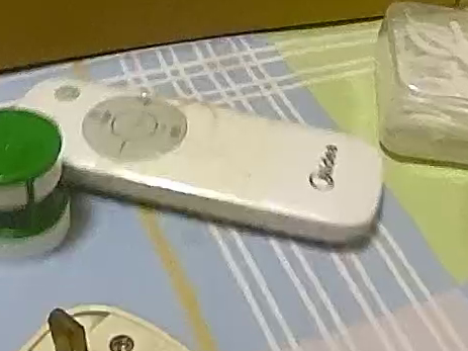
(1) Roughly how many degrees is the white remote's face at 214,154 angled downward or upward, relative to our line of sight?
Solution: Up by 45 degrees.
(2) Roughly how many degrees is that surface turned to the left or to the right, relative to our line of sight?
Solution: Right by 4 degrees.
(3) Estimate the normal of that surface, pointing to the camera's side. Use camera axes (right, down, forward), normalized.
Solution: [0.07, -0.69, -0.72]
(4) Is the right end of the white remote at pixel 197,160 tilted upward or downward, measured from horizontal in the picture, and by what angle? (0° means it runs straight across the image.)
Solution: Down by 15 degrees.
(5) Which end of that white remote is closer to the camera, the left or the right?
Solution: Right.
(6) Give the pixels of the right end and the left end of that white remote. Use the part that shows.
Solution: 378,211 and 15,111
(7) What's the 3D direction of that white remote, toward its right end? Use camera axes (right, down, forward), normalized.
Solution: [0.95, 0.26, -0.16]
